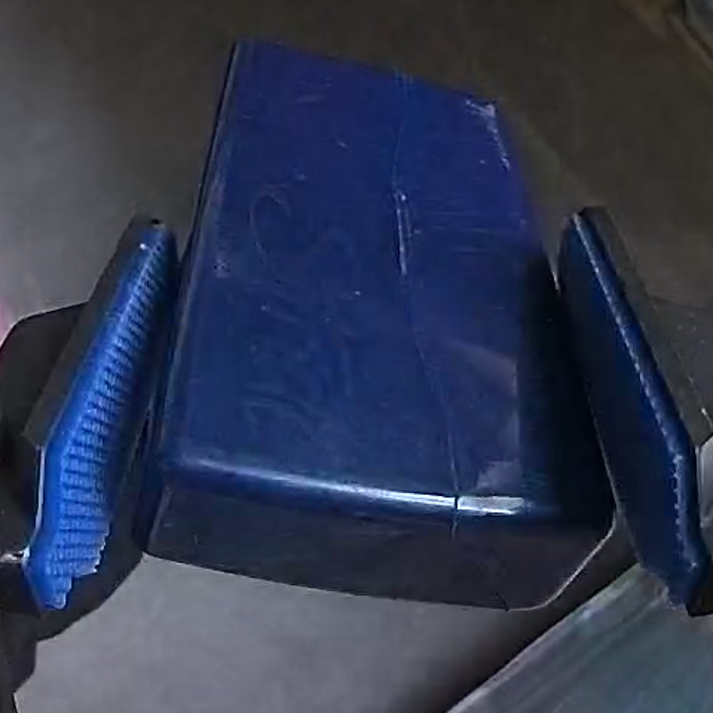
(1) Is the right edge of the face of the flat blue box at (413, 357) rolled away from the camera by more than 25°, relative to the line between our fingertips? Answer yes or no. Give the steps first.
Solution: Normal (right, down, forward): x=0.24, y=-0.64, z=-0.73
Line between the fingertips: x=1.00, y=0.00, z=-0.01
Result: no
